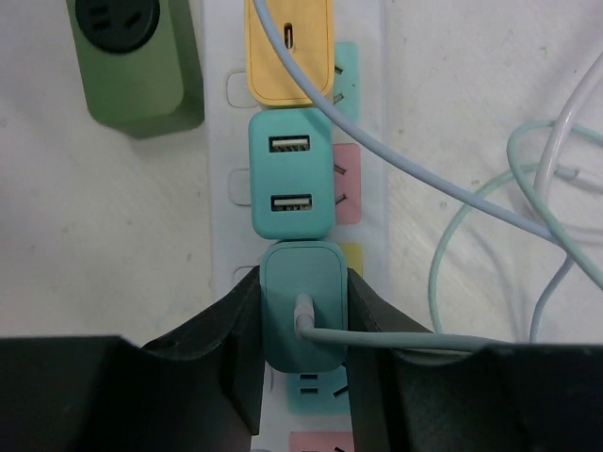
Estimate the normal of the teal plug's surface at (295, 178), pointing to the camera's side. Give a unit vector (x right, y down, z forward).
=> (0.01, 0.02, -1.00)
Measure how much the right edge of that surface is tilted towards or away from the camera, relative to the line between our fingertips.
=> away from the camera by 2 degrees
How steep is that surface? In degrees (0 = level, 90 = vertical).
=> 6 degrees
